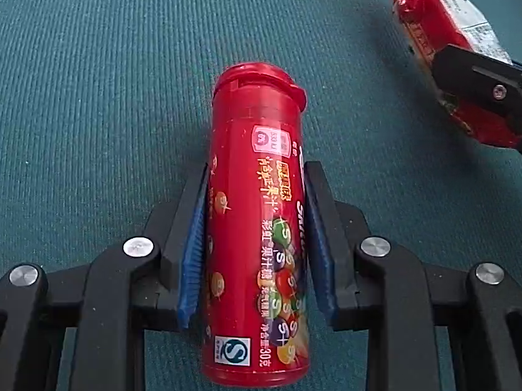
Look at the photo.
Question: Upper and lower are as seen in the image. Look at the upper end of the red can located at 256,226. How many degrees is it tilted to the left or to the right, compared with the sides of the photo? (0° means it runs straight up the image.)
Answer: 0°

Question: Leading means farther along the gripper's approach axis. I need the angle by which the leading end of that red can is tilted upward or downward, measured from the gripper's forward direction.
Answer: Up by 39°

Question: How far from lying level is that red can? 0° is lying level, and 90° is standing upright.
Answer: 0°

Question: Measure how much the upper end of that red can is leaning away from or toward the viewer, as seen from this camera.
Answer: Away by 16°

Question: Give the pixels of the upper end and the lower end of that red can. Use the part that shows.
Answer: 257,62 and 255,387

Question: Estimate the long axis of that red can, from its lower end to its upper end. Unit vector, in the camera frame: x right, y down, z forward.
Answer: (0.00, -0.95, 0.31)

